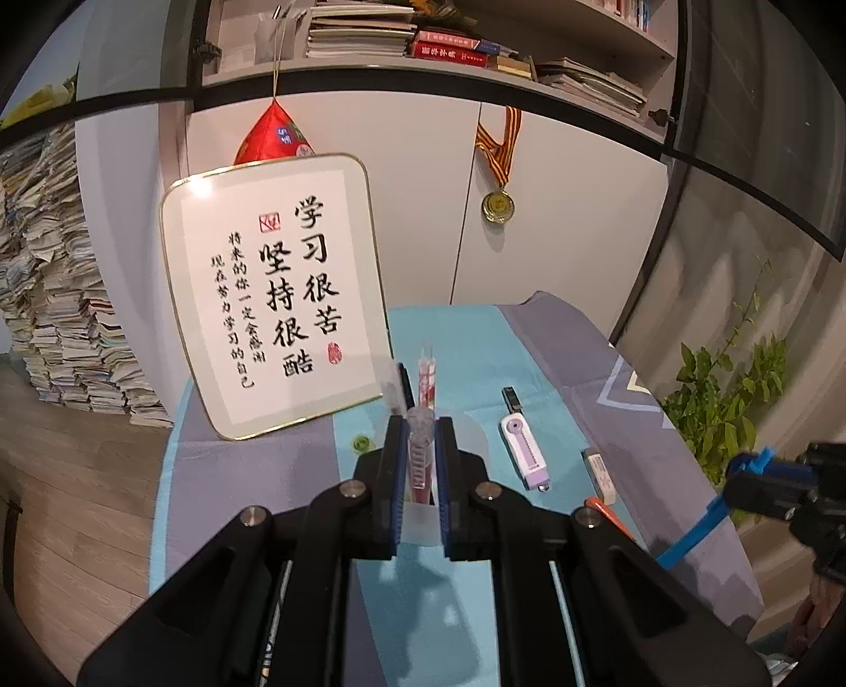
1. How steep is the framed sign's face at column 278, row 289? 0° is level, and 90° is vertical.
64°
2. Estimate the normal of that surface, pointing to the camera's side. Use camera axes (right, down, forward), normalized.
[0.48, 0.21, -0.85]
